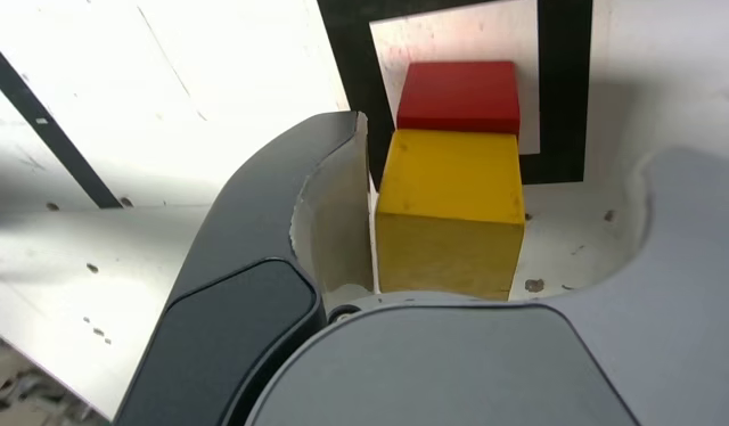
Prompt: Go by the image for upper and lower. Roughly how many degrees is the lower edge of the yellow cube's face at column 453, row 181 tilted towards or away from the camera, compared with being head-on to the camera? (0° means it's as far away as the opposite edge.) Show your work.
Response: Normal (right, down, forward): [-0.10, -0.66, -0.74]
Result: 45° towards

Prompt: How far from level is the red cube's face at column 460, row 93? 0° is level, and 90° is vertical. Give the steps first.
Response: Normal (right, down, forward): [-0.12, -0.68, -0.72]
Up: [-0.19, 0.71, -0.68]
Result: 88°

